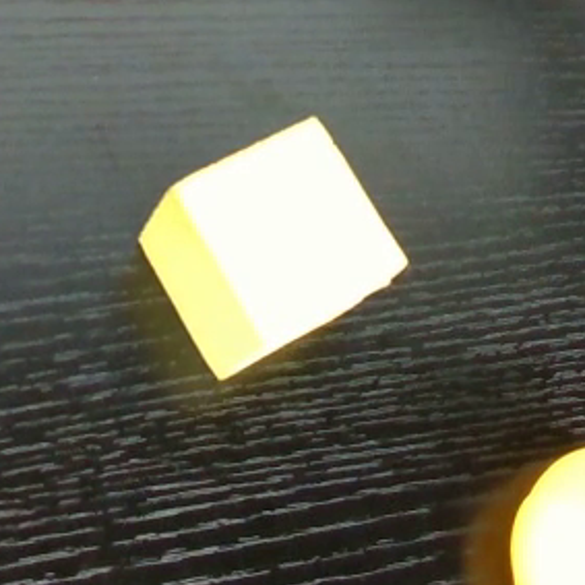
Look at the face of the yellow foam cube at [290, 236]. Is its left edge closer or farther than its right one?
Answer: Closer.
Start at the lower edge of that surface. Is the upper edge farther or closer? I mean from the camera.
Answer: Farther.
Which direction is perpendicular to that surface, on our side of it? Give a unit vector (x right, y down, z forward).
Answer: (0.29, -0.29, -0.91)
